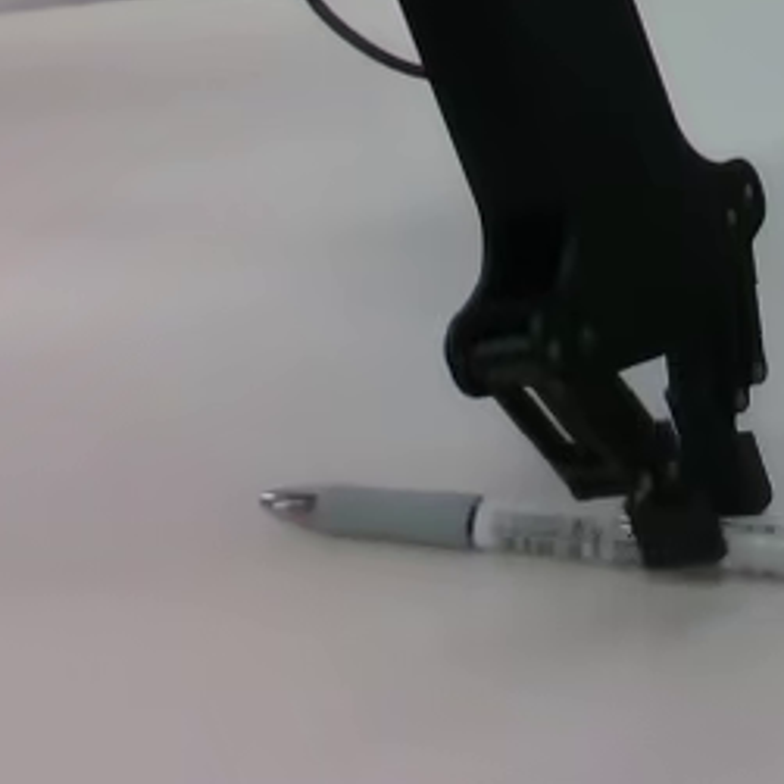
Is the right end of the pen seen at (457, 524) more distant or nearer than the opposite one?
nearer
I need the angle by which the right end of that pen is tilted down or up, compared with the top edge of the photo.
down by 6°
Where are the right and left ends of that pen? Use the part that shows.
(646, 542) and (259, 504)
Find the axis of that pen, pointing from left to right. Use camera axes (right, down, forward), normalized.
[0.88, 0.11, -0.46]
